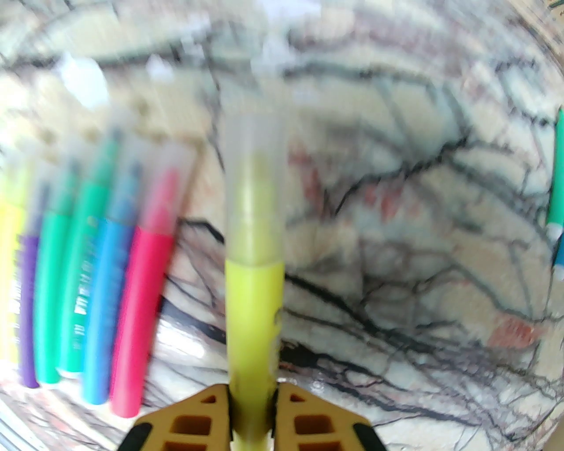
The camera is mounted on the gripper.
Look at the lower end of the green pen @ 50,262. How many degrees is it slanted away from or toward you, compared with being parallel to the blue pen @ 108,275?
1° toward
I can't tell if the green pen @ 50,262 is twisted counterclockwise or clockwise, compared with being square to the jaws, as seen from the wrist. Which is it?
CW
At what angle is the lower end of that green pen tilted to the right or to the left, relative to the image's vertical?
7° left
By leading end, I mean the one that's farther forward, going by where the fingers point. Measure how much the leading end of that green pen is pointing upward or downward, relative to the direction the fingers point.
60° up
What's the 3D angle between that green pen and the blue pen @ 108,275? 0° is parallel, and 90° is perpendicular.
1°
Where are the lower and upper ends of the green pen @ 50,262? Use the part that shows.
46,385 and 78,140
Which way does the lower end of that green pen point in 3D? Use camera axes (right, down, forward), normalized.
x=-0.22, y=0.97, z=-0.08
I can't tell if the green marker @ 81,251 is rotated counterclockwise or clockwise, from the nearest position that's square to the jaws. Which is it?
CW
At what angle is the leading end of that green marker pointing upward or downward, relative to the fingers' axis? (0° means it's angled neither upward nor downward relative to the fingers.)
59° up
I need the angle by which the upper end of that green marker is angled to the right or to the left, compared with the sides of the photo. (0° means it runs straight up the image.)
10° right
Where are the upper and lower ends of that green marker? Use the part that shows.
115,128 and 70,377
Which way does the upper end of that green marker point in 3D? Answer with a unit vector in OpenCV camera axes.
x=0.23, y=-0.97, z=0.09
